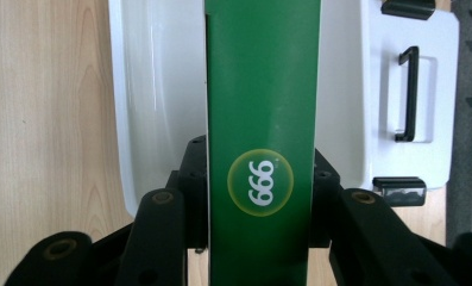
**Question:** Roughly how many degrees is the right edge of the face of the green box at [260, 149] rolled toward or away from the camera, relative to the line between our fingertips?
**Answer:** Toward by 1°

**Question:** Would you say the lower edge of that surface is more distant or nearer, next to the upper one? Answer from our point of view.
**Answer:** More distant

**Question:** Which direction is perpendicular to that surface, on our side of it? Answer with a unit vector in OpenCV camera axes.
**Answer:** x=0.02, y=0.17, z=-0.98

